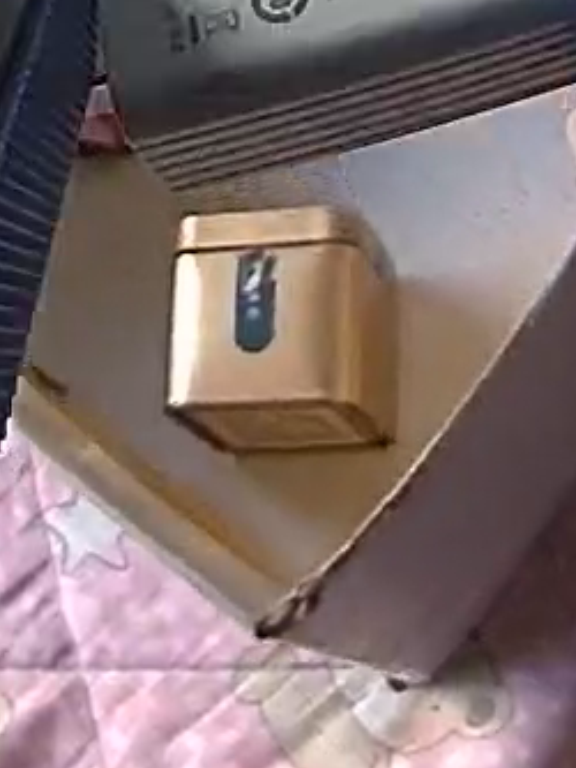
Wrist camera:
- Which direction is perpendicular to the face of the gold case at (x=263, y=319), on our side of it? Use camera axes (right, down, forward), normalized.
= (-0.29, -0.27, -0.92)
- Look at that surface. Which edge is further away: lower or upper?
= The upper edge.
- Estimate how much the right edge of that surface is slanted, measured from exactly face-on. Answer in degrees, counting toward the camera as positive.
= 18
